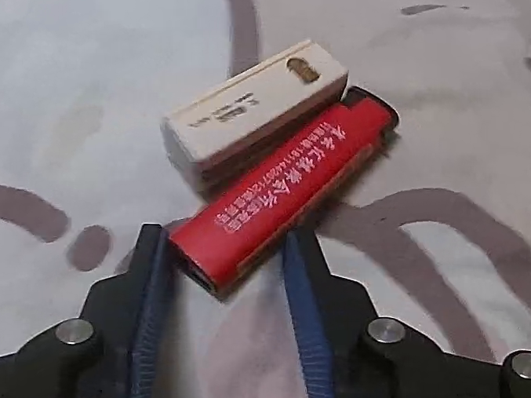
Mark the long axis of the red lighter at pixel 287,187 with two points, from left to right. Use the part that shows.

188,273 and 383,98

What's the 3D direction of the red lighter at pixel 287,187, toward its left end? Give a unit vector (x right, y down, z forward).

(-0.69, 0.61, -0.38)

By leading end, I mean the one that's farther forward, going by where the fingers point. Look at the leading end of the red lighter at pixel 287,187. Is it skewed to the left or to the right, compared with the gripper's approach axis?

right

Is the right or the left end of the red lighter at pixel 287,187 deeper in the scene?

right

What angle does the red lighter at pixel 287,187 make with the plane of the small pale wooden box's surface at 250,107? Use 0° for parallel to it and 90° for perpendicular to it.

2 degrees

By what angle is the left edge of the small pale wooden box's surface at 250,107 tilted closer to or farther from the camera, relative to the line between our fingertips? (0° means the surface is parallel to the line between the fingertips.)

0 degrees

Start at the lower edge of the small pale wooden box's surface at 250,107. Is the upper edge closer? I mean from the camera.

nope

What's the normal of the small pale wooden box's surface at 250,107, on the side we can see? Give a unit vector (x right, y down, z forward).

(0.07, -0.42, -0.90)

